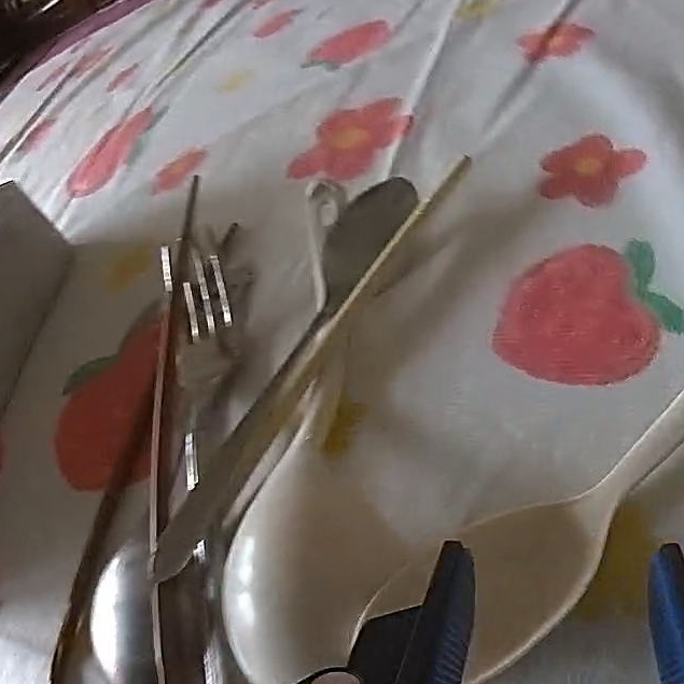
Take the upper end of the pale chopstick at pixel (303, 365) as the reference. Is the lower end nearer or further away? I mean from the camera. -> nearer
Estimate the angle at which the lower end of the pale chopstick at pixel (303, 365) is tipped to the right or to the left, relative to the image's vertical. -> 36 degrees left
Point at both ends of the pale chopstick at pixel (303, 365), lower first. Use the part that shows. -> (159, 584) and (469, 159)
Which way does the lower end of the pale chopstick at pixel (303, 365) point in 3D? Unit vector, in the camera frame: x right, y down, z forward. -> [-0.58, 0.77, -0.25]
